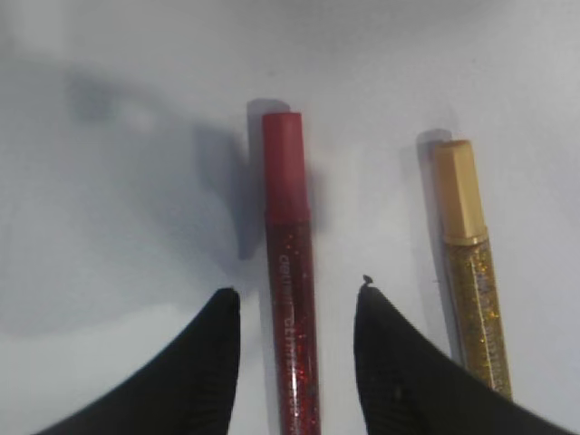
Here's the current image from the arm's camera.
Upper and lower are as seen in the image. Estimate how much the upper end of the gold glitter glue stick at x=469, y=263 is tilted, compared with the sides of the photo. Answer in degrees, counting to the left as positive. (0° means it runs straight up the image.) 8
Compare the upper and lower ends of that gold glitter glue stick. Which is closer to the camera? the upper end
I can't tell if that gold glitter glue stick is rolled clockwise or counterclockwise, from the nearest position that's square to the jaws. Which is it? counterclockwise
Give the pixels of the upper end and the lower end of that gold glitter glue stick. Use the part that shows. x=452, y=141 and x=489, y=397
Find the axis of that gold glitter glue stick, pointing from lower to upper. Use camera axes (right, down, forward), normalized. (-0.23, -0.93, -0.28)
